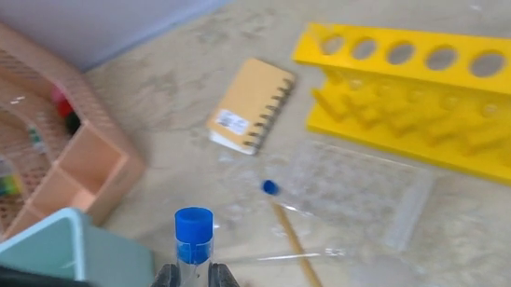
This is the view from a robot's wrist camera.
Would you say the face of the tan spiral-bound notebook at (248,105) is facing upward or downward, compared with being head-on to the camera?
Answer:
upward
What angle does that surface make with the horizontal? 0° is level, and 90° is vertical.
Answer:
1 degree
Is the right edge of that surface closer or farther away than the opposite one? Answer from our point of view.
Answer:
closer
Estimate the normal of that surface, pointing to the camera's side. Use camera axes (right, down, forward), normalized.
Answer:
(-0.47, -0.37, -0.80)
